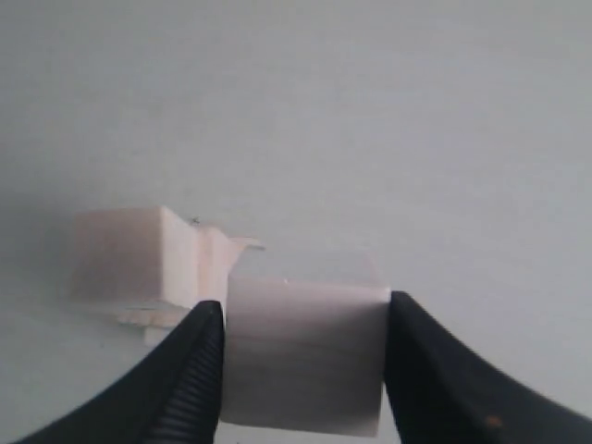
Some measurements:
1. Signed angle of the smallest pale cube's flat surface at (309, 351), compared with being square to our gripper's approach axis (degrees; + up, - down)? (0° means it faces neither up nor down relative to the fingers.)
20
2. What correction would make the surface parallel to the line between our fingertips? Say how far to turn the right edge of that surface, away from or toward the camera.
turn it 3° away from the camera
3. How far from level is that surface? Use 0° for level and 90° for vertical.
21°
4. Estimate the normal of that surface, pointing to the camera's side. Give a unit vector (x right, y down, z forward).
[-0.03, 0.05, -1.00]
